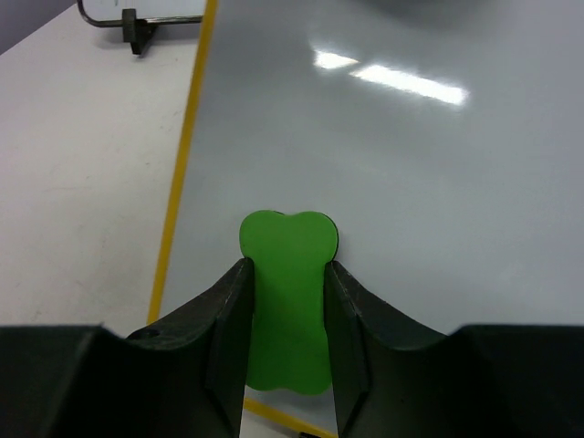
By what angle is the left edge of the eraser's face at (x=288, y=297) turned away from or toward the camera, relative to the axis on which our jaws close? 5° away from the camera
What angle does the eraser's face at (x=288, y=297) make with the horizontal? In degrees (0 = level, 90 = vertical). 26°
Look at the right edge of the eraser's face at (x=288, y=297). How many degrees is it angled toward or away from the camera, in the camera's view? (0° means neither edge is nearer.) 5° toward the camera
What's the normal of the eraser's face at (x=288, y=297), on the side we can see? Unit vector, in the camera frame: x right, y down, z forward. [-0.08, -0.09, -0.99]
